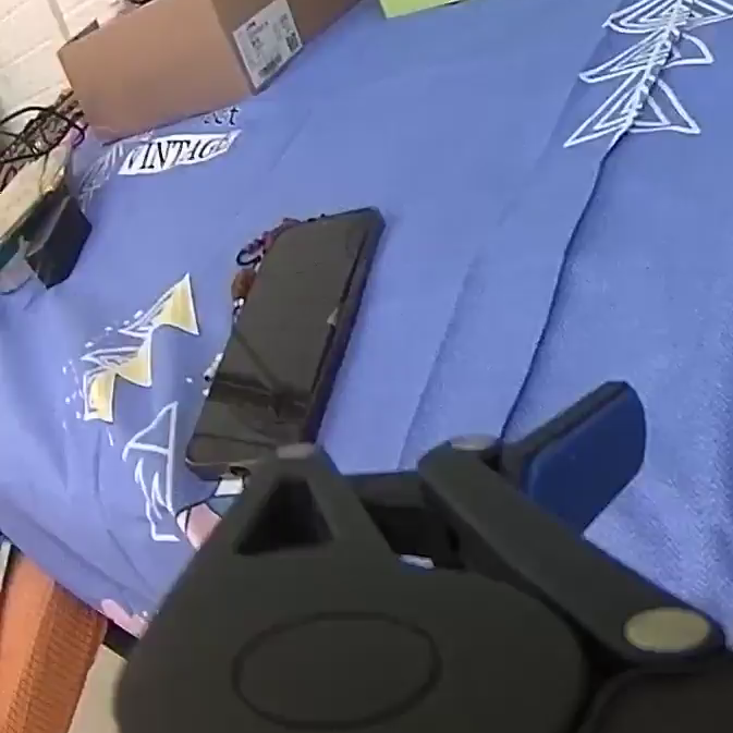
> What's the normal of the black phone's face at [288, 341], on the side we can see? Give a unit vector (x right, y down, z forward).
[-0.50, -0.62, -0.60]
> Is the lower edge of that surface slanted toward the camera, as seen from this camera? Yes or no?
yes
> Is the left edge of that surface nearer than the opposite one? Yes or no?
no
